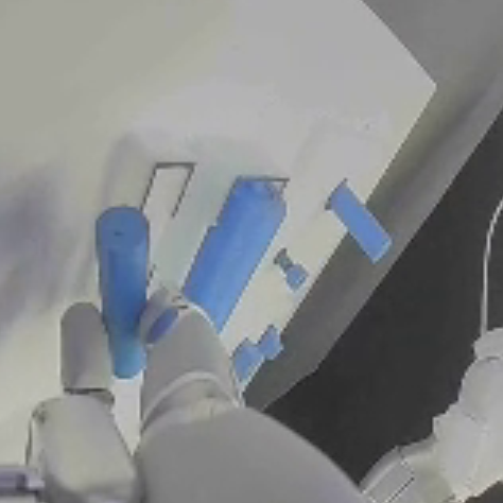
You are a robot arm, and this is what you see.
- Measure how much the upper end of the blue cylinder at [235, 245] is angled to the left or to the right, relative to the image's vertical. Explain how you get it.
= Ends: upper [273, 181]; lower [198, 309]
Result: 30 degrees right
